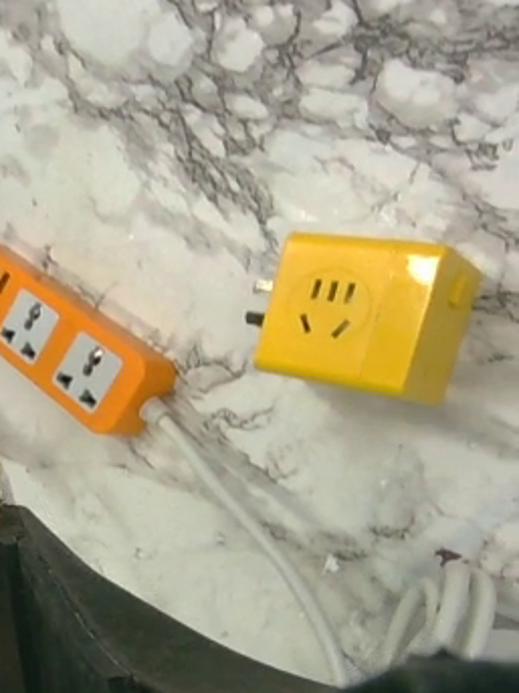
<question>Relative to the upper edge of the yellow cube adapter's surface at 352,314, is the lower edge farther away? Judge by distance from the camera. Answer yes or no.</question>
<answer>No.</answer>
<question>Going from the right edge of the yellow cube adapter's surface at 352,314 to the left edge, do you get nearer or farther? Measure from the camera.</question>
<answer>Farther.</answer>
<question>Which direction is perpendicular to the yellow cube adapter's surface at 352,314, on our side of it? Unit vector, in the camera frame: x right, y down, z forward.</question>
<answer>(-0.37, -0.13, -0.92)</answer>
